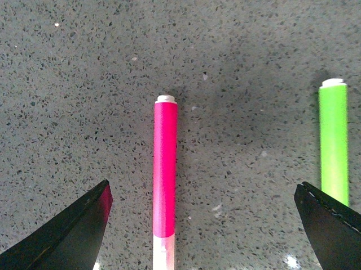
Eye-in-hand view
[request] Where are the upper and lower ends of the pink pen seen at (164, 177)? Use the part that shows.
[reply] (165, 95) and (164, 269)
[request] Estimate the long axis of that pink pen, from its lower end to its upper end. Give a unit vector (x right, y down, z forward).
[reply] (0.01, -1.00, 0.01)
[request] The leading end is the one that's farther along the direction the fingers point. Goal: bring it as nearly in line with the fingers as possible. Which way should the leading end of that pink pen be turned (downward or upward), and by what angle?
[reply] turn it 60° downward
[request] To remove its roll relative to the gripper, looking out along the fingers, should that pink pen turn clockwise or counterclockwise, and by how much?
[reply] turn it 1° clockwise
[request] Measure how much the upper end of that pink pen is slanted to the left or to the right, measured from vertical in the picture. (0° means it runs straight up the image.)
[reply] 0°
